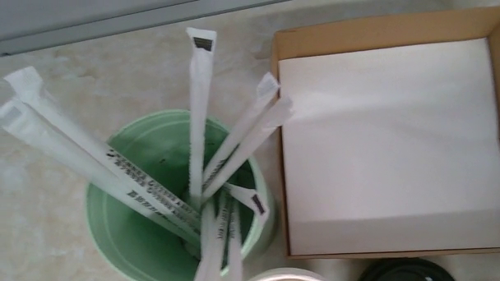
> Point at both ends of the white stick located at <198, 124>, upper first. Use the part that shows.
<203, 29> and <193, 209>
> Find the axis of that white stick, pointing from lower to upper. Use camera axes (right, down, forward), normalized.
[0.17, -0.69, -0.70]
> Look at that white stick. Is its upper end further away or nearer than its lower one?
Nearer.
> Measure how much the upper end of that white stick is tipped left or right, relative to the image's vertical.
Right by 3 degrees.
